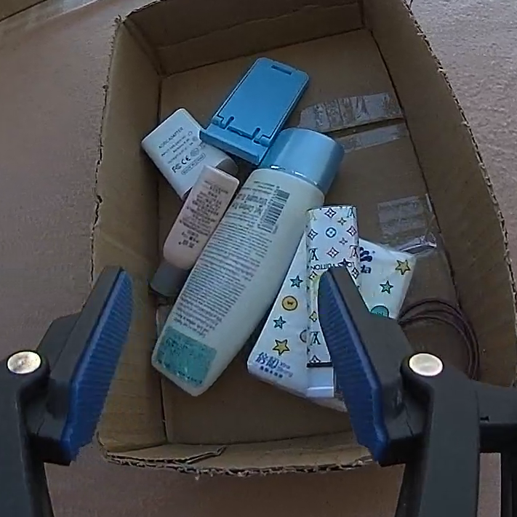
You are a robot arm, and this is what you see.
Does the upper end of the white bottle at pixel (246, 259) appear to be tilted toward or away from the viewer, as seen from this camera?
away
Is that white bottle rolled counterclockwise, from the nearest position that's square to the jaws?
no
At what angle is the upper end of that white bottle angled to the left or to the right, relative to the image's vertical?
right by 28°
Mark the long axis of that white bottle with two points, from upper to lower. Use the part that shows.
(313, 128) and (176, 386)
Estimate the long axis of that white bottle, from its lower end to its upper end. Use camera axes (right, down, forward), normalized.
[0.45, -0.88, 0.17]
